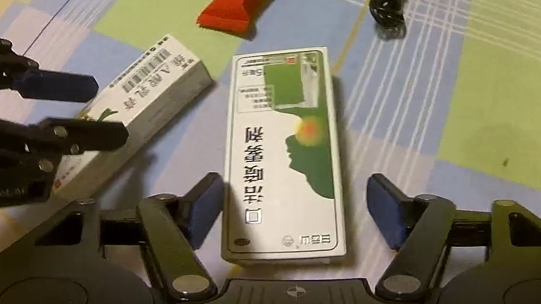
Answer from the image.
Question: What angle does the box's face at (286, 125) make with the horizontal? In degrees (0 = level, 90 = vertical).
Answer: 3°

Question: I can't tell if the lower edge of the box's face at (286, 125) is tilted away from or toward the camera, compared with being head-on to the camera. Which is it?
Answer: toward the camera

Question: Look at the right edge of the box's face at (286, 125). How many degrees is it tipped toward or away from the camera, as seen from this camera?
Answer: toward the camera by 8°

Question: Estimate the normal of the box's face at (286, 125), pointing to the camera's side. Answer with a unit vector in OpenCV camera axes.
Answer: [-0.17, -0.38, -0.91]

